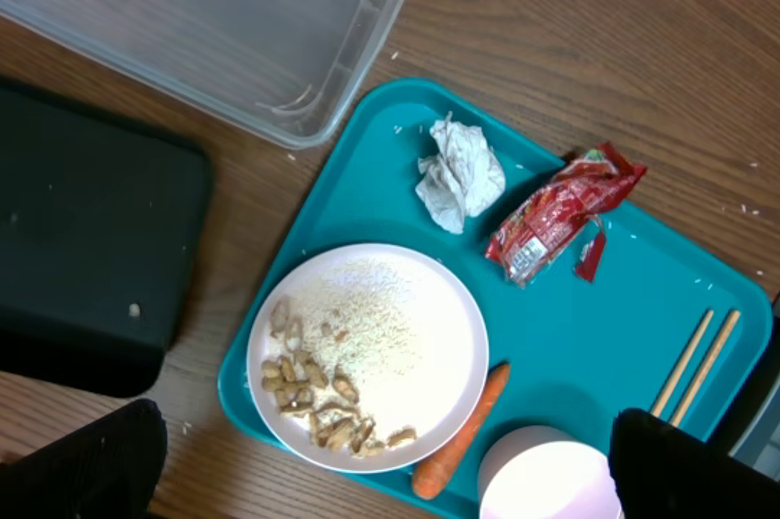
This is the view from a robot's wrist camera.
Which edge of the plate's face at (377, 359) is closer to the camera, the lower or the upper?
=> upper
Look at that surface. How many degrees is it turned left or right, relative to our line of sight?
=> right by 7 degrees
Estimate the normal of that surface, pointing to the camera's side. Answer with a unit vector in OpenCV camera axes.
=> (0.14, 0.15, -0.98)
